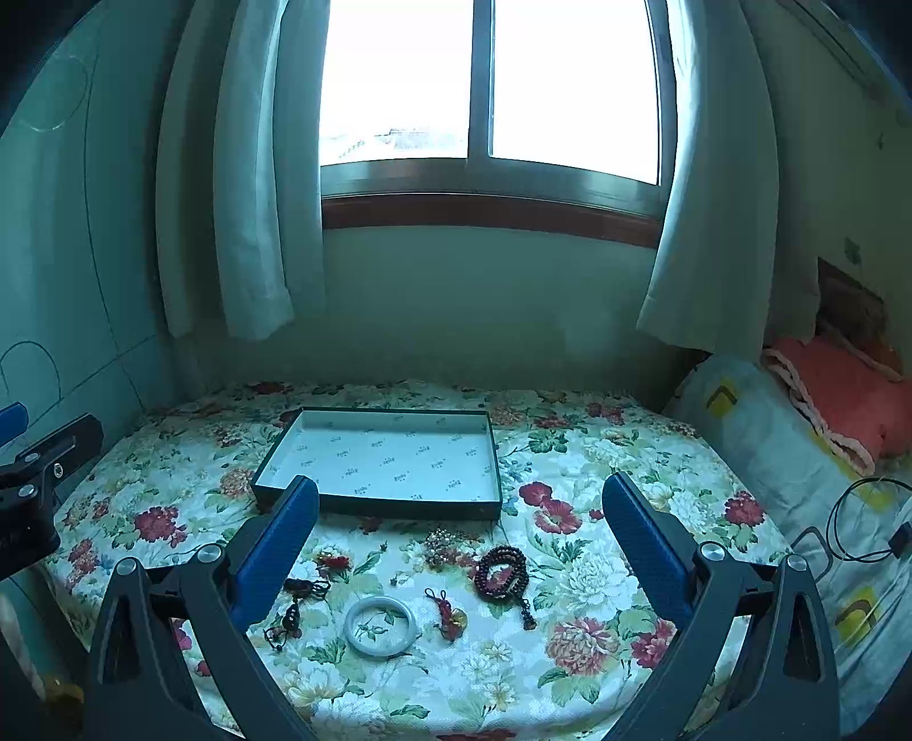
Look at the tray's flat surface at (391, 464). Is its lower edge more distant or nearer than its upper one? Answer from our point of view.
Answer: Nearer
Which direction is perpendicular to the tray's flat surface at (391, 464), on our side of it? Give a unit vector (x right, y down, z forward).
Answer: (0.02, -0.91, -0.42)
